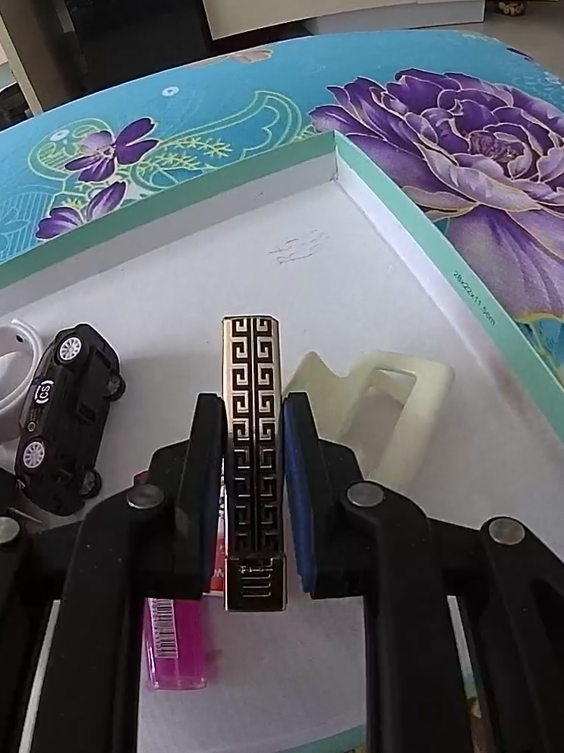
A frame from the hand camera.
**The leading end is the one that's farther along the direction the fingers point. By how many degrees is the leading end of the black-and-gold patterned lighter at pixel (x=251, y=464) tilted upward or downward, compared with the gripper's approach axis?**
Up by 45°.

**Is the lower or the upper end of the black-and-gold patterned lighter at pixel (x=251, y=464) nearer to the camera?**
Lower.

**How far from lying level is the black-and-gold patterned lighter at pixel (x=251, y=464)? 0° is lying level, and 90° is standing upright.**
8°.

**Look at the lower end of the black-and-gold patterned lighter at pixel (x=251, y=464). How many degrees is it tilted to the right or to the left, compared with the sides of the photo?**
Right by 1°.

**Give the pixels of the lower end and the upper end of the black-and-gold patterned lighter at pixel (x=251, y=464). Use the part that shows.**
(x=255, y=612) and (x=247, y=315)

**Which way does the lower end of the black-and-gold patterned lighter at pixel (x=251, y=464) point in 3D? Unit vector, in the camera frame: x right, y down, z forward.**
(0.05, 0.94, -0.32)

